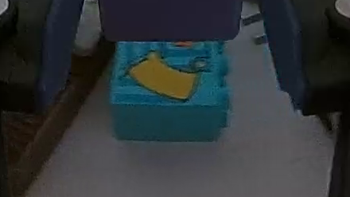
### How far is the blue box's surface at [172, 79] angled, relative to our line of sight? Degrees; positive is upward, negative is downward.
31

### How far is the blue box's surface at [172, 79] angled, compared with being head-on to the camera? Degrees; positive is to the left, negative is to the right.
1

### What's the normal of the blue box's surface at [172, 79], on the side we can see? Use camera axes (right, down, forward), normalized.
(-0.02, -0.48, -0.88)

